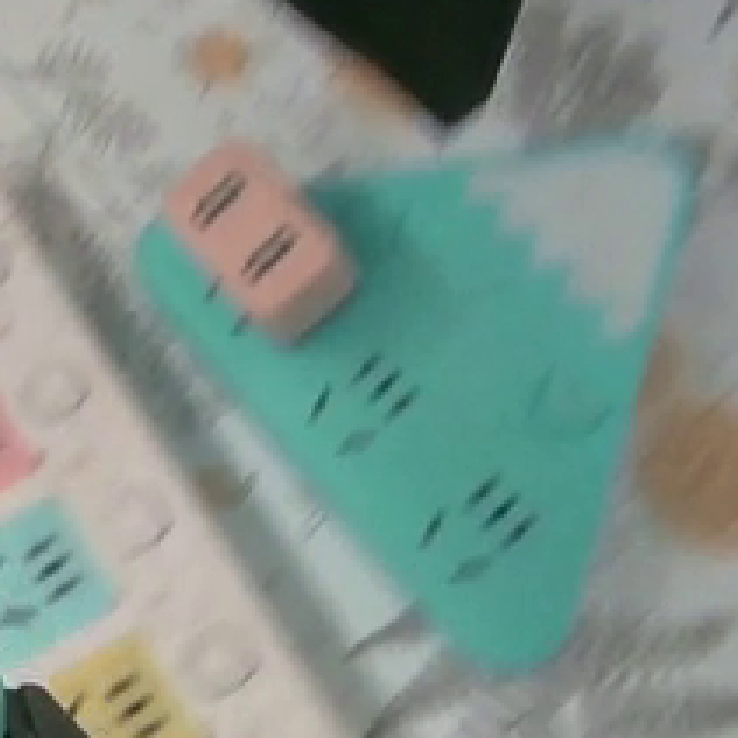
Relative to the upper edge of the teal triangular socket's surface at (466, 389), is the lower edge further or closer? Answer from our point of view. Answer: closer
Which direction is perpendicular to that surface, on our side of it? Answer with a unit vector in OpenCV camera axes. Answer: [-0.01, -0.21, -0.98]
